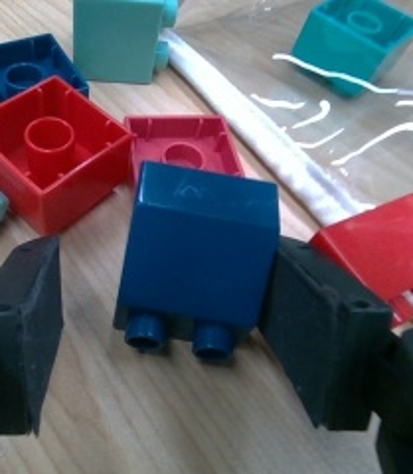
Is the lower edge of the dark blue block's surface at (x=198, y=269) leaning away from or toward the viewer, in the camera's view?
Away
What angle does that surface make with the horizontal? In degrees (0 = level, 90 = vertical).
47 degrees
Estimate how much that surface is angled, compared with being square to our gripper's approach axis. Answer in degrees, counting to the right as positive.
-5
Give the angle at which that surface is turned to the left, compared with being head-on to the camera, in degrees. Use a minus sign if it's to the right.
-5
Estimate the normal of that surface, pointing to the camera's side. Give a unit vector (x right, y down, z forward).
[0.09, 0.22, -0.97]
